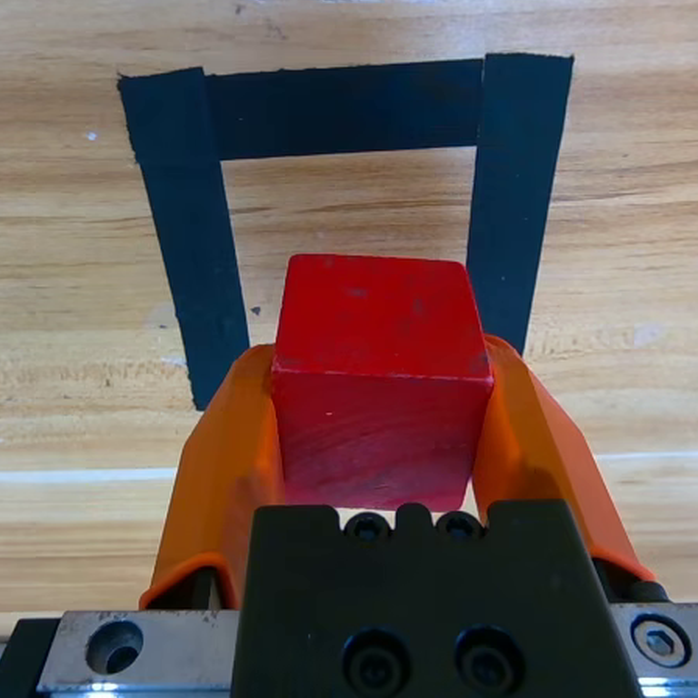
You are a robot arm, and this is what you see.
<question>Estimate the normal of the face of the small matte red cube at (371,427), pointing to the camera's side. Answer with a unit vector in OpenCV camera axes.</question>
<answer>[-0.02, 0.60, -0.80]</answer>
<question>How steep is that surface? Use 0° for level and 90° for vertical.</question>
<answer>2°.</answer>
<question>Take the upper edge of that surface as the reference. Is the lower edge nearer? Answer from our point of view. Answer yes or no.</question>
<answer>No.</answer>
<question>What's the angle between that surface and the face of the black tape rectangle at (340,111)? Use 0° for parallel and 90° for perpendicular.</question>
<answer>2°.</answer>
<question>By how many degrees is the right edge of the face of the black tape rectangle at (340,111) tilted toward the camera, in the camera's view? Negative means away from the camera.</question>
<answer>0</answer>
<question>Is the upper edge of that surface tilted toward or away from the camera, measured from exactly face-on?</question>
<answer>Toward.</answer>
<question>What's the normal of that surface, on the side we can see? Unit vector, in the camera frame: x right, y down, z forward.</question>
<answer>[0.02, 0.61, -0.79]</answer>
